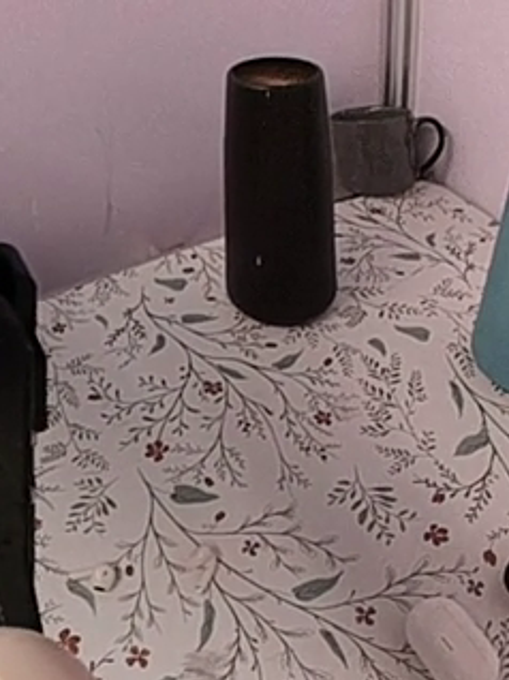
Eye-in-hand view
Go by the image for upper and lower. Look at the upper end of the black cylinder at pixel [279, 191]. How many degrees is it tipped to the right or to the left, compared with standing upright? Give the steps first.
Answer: Ends: upper [277, 58]; lower [278, 324]
Axis, lower to upper (right, down, forward): [0.00, -0.79, -0.61]
Up: [-0.02, -0.77, -0.64]
Result: To the right by 1 degree.
